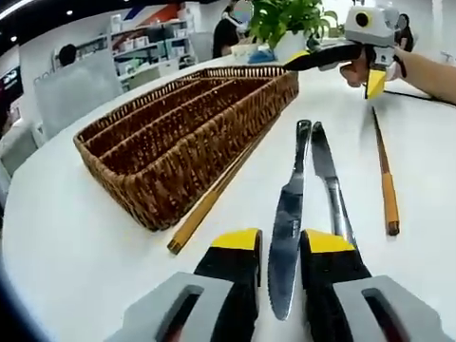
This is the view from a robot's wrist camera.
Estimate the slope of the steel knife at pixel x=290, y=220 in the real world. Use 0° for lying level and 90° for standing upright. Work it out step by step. Ends: upper x=304, y=119; lower x=272, y=318
Axis, lower to upper (right, down, forward): (0.36, -0.62, 0.70)
Up: (-0.23, -0.78, -0.59)
Result: 1°
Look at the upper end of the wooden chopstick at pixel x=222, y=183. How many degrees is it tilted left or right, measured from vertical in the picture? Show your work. Ends: upper x=277, y=115; lower x=170, y=251
Result: right by 38°
